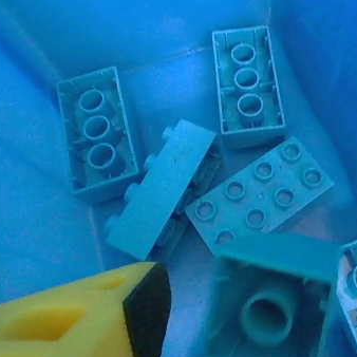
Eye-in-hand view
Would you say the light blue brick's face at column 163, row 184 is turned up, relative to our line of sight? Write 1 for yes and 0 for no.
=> 1
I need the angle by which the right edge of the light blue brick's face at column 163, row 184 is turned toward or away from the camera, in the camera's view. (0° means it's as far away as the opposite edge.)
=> Toward the camera by 12°.
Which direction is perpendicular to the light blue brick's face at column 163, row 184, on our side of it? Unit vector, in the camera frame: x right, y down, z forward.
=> (-0.17, -0.33, -0.93)
